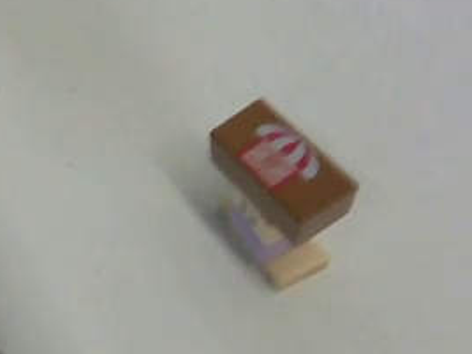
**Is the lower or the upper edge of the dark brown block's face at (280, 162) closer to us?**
lower

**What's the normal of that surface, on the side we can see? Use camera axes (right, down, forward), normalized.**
[0.02, -0.44, -0.90]

